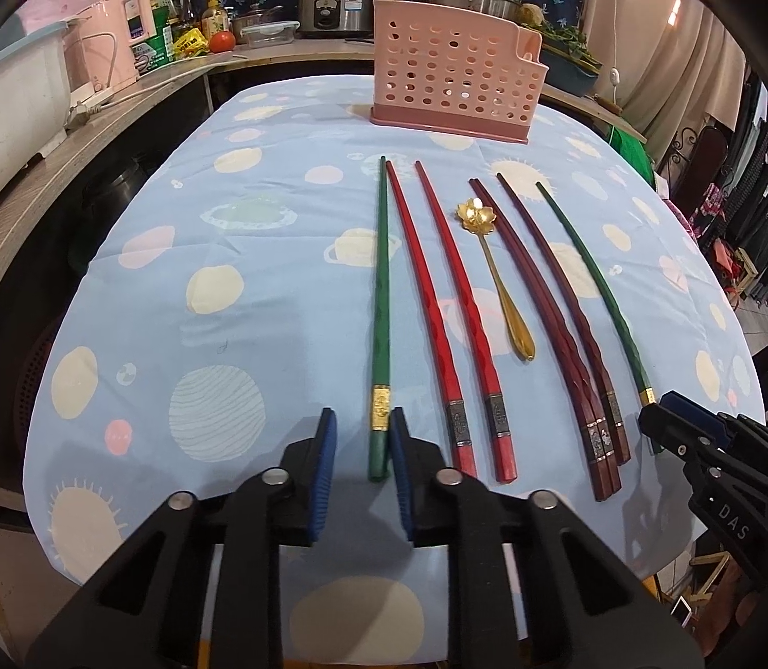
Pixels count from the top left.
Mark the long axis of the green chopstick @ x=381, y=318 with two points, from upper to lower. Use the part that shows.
x=382, y=156 and x=376, y=481
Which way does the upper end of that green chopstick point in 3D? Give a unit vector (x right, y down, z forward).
x=0.01, y=-0.86, z=0.51
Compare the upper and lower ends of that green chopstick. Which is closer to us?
lower
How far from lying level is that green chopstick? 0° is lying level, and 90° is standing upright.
0°
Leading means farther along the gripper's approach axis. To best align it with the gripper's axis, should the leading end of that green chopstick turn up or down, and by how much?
turn it 44° down
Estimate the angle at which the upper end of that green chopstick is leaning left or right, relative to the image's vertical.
1° right
